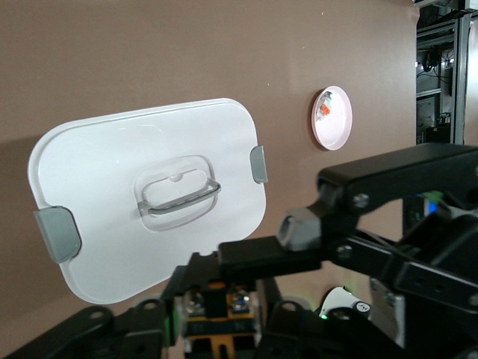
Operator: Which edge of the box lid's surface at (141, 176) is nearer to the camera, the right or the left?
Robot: the left edge
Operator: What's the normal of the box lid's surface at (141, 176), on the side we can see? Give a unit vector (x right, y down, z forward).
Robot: [0.62, 0.10, -0.78]
